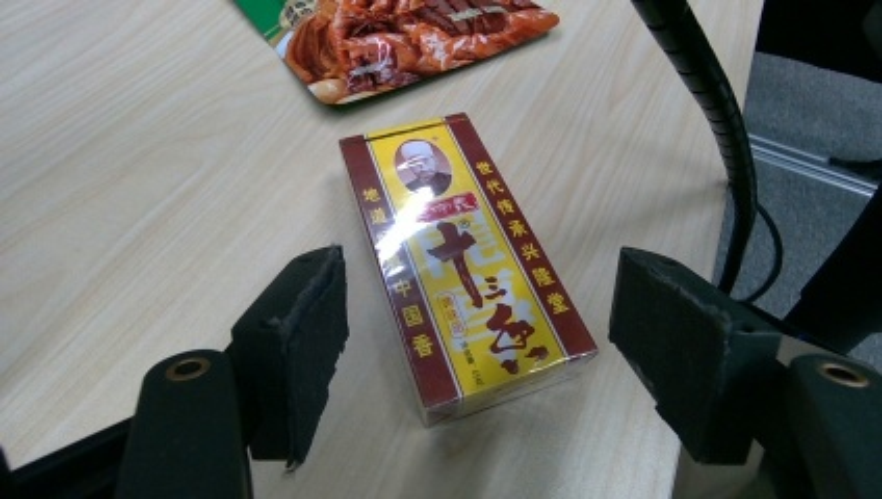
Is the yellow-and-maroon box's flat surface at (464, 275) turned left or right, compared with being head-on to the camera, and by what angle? 5 deg right
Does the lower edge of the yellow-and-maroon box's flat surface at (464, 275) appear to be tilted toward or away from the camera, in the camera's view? toward the camera
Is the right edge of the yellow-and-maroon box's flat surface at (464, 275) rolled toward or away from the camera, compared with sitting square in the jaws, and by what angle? 2 deg away from the camera
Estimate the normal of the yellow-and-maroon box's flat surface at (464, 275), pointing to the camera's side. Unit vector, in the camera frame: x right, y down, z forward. (0.03, -0.55, -0.83)
